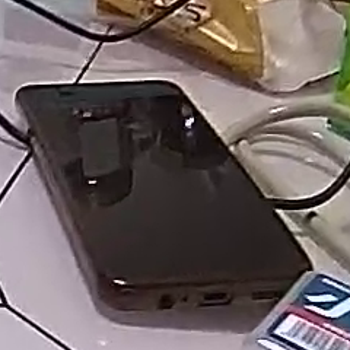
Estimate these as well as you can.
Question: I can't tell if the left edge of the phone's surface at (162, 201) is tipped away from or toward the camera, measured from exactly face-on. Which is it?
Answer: toward the camera

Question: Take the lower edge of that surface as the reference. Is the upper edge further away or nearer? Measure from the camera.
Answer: further away

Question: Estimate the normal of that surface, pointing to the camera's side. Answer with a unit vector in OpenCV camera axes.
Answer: (0.11, -0.90, -0.42)

